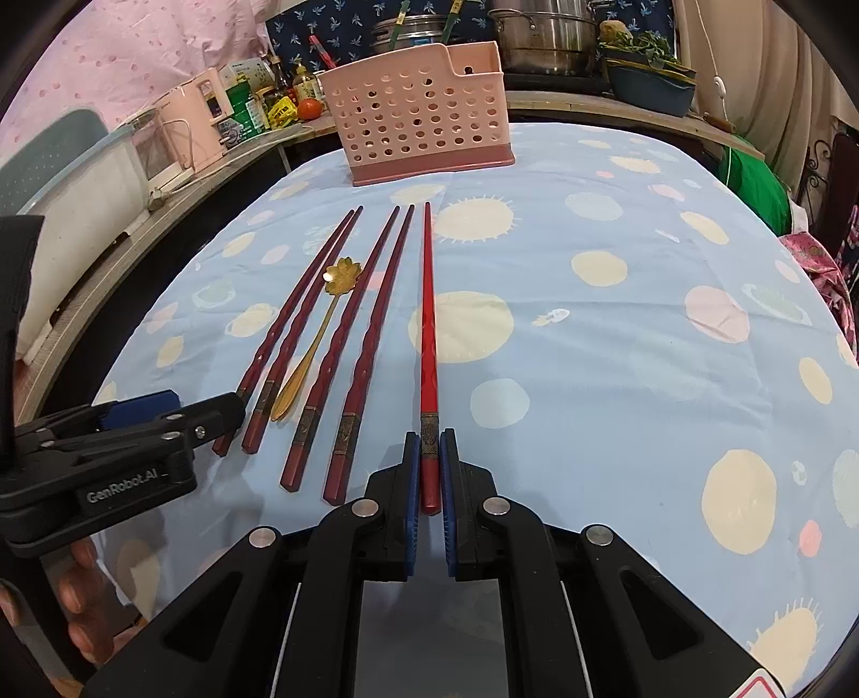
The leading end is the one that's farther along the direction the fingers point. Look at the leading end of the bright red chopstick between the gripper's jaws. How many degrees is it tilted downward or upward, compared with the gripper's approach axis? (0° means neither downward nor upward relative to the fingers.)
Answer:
Up by 35 degrees
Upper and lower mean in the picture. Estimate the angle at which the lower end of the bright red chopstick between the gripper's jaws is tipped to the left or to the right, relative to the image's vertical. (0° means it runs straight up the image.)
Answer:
Right by 1 degree
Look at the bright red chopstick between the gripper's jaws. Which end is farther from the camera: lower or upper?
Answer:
Upper
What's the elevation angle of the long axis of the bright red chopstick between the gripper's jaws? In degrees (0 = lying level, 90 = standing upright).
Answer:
2 degrees
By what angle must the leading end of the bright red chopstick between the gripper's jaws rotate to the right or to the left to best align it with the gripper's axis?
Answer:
Turn it right by 1 degree
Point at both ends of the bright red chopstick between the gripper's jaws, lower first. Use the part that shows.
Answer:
(430,515) and (427,202)
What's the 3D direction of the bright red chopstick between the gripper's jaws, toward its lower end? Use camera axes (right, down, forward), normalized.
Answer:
x=0.01, y=0.74, z=-0.67
